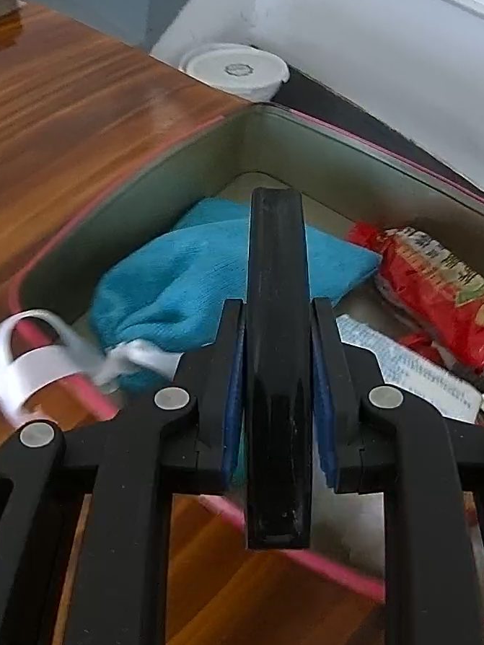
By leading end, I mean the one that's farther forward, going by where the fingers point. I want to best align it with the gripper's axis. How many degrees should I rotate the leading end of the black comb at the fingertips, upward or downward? turn it 44° downward
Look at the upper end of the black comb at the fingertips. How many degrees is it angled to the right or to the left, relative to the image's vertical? 0°
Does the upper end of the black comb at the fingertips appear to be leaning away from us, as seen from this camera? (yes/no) yes
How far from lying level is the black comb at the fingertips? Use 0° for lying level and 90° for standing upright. 14°
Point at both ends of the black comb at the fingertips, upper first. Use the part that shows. (277, 187) and (279, 550)
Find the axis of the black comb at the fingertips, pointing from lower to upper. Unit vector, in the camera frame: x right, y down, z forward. [0.03, -0.97, 0.26]
